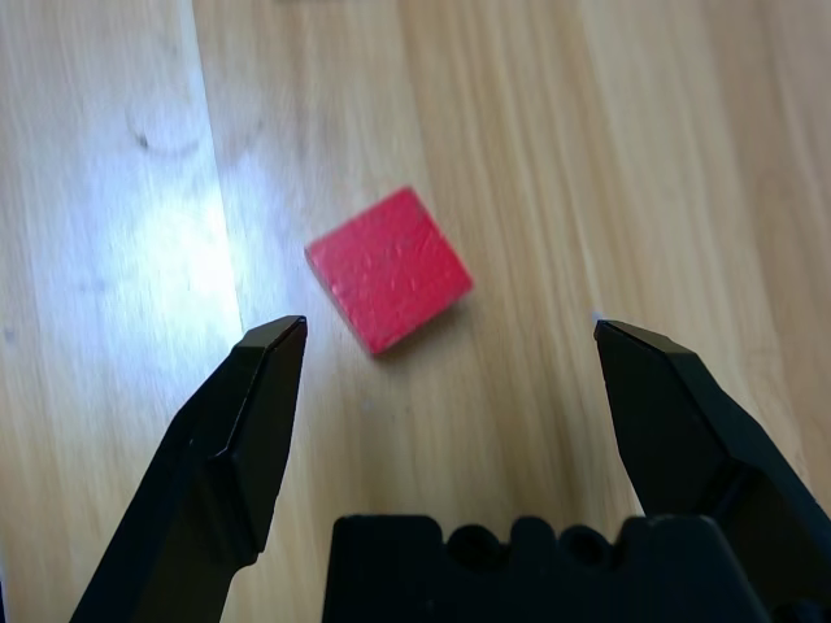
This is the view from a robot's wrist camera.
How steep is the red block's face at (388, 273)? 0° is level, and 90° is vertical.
2 deg
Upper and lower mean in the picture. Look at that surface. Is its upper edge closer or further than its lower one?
Further
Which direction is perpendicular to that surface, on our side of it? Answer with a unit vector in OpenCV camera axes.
x=0.14, y=-0.12, z=-0.98
